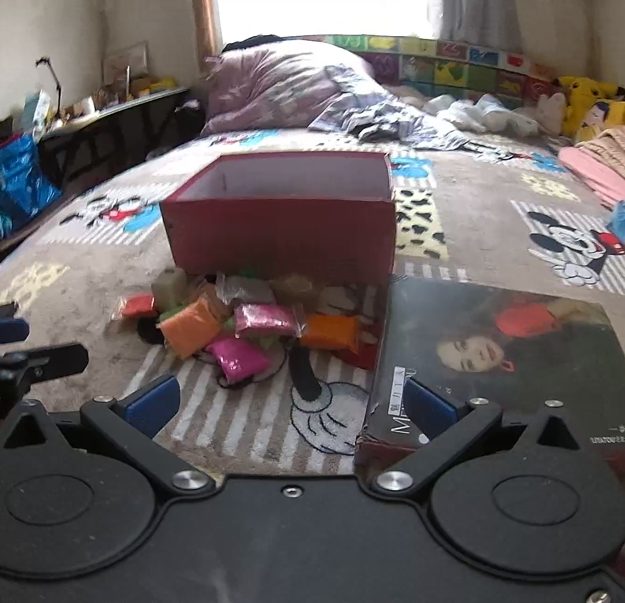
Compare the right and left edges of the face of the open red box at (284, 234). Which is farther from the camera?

The left edge.

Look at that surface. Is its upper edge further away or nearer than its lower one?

Nearer.

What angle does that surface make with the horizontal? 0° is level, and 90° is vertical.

89 degrees.

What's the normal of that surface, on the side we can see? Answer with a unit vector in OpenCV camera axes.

x=-0.17, y=0.63, z=-0.76

